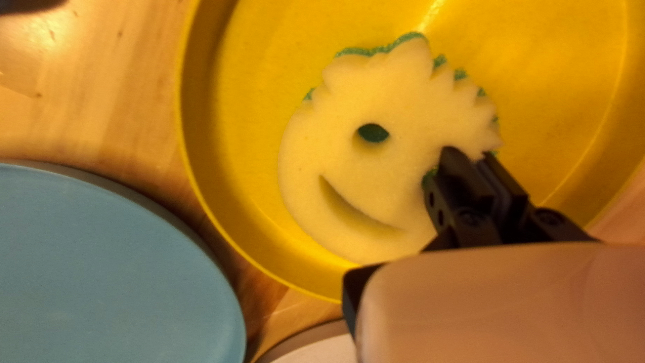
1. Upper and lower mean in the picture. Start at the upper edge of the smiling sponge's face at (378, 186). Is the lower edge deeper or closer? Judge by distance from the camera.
deeper
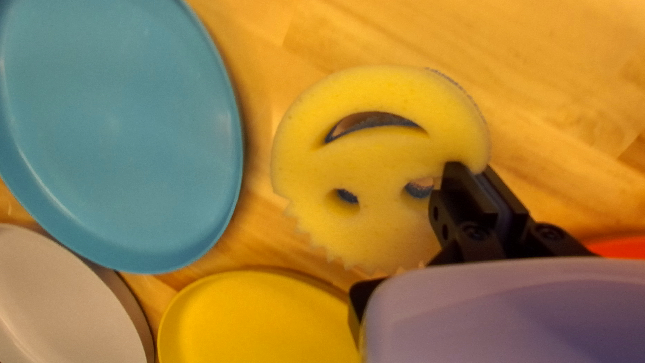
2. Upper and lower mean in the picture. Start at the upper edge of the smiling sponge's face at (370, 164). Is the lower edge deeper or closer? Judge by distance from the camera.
deeper
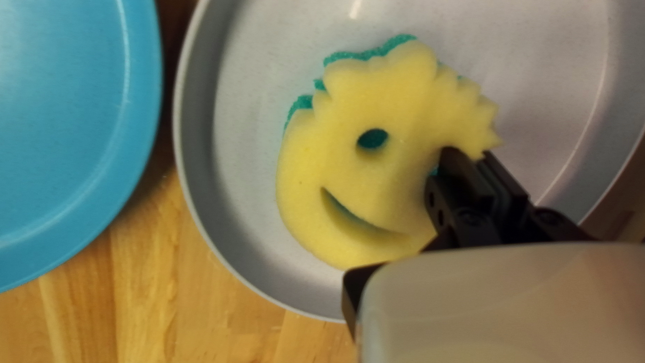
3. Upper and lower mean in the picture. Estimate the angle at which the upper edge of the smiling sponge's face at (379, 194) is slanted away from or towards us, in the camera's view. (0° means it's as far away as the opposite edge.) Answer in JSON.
{"direction": "towards", "degrees": 28}
